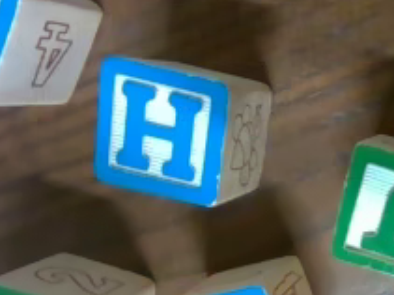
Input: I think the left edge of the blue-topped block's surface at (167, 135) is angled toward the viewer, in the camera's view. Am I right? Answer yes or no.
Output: No
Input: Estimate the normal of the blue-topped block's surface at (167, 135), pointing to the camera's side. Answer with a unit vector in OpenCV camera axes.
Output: x=-0.42, y=0.11, z=-0.90
